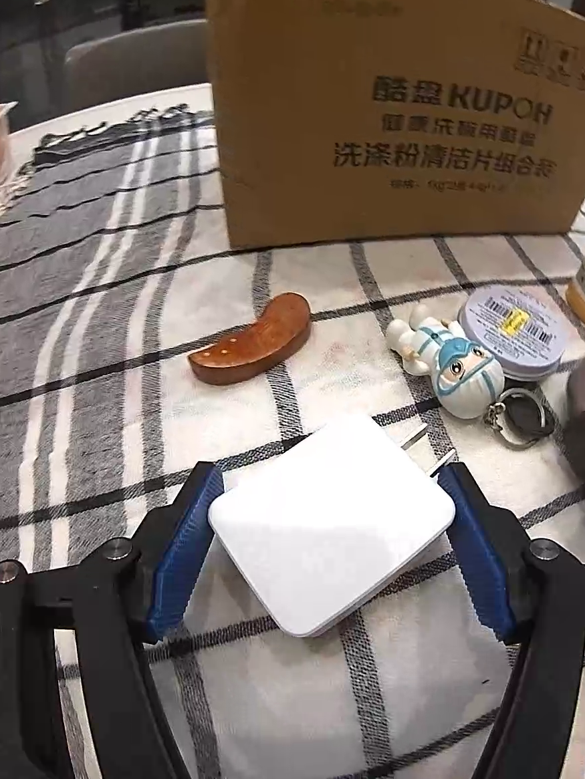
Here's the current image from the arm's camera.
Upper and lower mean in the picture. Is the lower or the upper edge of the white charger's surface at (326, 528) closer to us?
lower
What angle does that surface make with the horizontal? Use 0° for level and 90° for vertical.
7 deg
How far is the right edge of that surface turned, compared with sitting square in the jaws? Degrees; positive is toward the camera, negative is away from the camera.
5
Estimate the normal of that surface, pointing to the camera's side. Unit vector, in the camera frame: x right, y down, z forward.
(-0.14, -0.57, -0.81)
